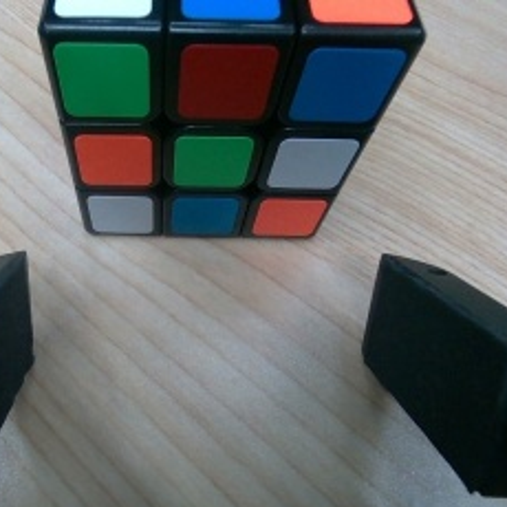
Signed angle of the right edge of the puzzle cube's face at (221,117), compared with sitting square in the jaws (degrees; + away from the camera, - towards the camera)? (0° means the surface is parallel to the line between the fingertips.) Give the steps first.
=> Normal (right, down, forward): [0.09, 0.86, -0.50]
Line between the fingertips: [0.98, 0.01, 0.21]
Result: -1
